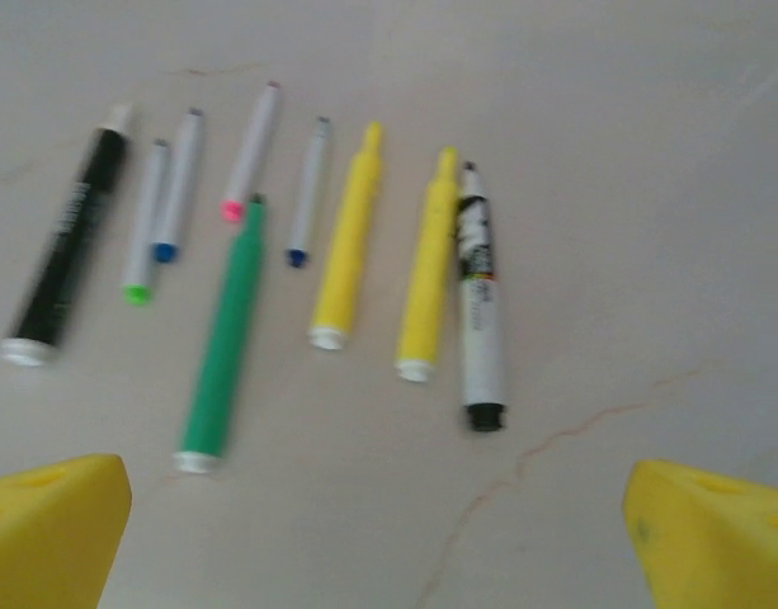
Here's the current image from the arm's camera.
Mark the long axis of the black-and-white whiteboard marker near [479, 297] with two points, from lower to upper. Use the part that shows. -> [487, 431] and [470, 162]
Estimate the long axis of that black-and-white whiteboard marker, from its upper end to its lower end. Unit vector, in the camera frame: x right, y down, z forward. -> (-0.01, 0.92, -0.39)
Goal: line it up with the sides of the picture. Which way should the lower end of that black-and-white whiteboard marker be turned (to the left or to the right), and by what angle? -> Turn it left by 4°.
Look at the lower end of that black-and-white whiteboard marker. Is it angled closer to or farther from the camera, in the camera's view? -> Closer.
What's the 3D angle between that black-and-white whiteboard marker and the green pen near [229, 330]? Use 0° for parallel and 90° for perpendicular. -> 4°.
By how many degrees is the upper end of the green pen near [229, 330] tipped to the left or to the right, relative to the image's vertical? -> Right by 13°.
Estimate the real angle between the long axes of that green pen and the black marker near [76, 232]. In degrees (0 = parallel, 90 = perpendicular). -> 1°.
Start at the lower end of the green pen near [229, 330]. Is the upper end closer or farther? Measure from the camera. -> Farther.
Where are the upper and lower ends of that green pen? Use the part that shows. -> [261, 195] and [197, 473]
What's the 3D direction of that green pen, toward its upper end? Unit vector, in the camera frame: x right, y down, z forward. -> (0.08, -0.91, 0.42)
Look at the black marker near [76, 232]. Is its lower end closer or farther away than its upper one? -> Closer.
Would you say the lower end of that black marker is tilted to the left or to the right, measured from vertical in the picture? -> Left.
